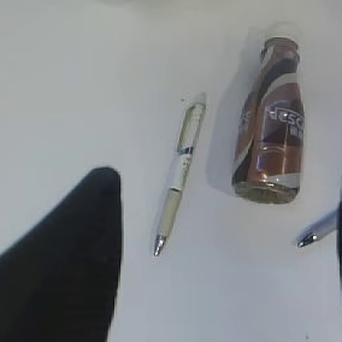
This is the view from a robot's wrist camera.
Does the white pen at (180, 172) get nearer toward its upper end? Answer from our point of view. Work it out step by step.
Ends: upper (200, 93); lower (158, 256)
Axis, lower to upper (right, down, forward): (0.24, -0.93, 0.27)
Result: No
